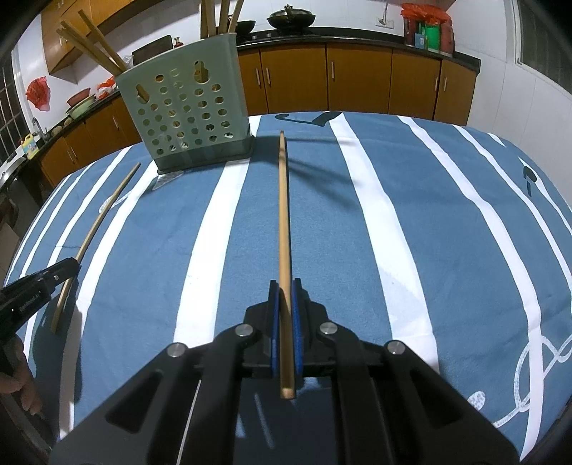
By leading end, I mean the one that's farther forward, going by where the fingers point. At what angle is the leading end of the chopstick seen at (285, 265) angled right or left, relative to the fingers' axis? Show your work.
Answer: Ends: upper (281, 131); lower (288, 399)
Axis, lower to upper (right, down, forward): x=-0.02, y=-0.74, z=0.67
Fingers: x=-0.01, y=-0.25, z=0.97
Result: 1° left
